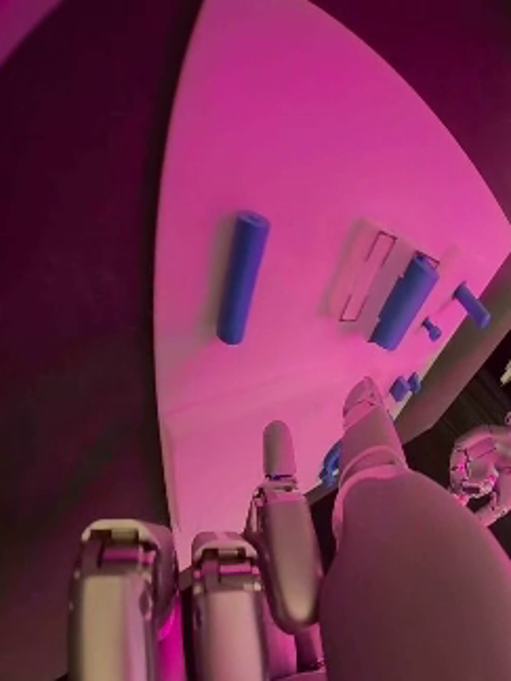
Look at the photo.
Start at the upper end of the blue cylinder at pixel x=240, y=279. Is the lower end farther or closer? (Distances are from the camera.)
farther

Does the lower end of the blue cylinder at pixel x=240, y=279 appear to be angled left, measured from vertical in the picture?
yes

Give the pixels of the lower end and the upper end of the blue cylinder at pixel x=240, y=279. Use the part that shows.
x=228, y=343 and x=255, y=213

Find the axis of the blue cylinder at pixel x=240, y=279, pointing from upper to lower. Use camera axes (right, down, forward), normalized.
x=-0.22, y=0.80, z=0.56

